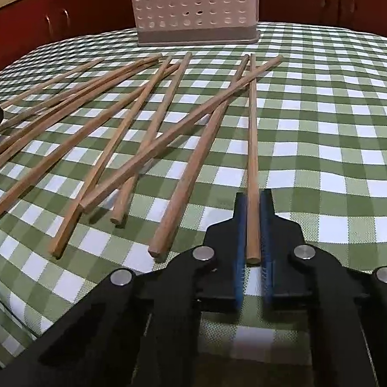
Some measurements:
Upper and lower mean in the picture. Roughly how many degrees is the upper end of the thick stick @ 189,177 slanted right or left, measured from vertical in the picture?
24 degrees right
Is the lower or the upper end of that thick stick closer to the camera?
lower
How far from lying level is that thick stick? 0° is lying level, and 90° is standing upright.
1 degree
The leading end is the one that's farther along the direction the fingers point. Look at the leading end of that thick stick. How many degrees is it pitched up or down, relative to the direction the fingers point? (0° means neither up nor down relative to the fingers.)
21 degrees up
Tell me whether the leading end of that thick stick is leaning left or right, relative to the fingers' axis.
right
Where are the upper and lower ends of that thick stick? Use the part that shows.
226,98 and 155,257
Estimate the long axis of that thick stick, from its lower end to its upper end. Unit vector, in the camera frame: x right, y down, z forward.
[0.30, -0.74, 0.60]
